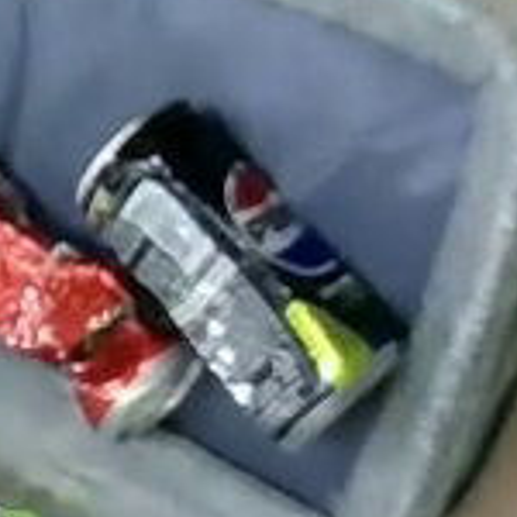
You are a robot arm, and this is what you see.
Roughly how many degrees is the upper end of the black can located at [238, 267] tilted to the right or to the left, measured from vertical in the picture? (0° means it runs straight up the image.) 40° to the left.
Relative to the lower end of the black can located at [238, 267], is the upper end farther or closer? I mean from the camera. Farther.
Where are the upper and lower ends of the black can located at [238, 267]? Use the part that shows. [119, 131] and [351, 407]
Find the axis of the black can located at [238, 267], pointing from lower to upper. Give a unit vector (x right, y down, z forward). (-0.65, -0.74, 0.18)
